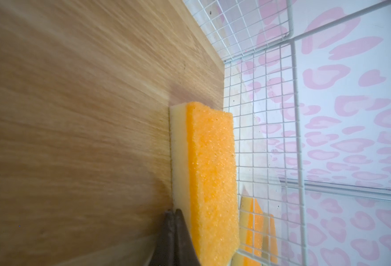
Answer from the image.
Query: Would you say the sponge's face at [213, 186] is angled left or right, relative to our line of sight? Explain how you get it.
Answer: Normal (right, down, forward): (0.82, -0.07, -0.57)
Result: Right.
